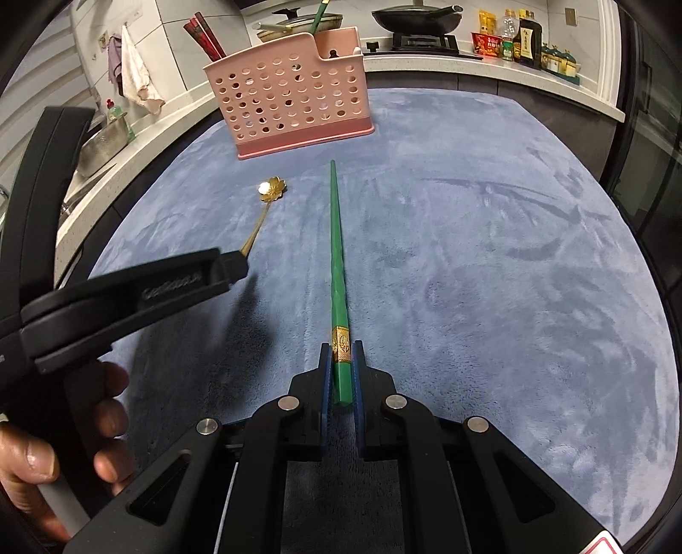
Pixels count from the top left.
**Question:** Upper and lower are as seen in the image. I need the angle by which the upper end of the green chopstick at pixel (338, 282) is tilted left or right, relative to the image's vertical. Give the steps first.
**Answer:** Ends: upper (332, 160); lower (344, 405)
Result: 3° left.

